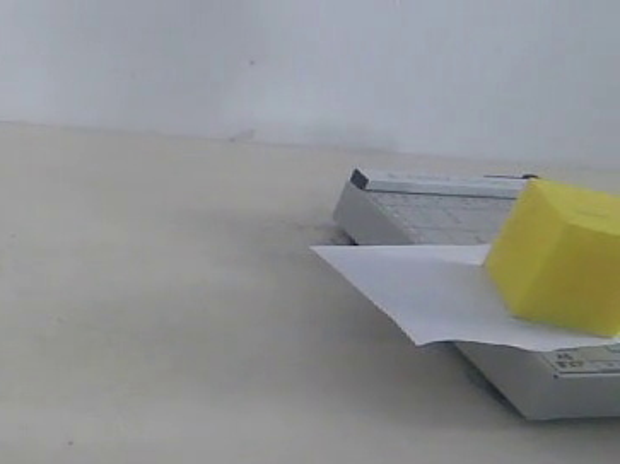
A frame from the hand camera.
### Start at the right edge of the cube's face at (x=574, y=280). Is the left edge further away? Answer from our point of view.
No.

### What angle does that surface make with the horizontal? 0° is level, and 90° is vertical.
89°.

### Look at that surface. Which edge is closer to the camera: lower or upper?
Upper.

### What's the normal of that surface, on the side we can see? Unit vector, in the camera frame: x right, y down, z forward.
(0.12, 0.45, -0.89)

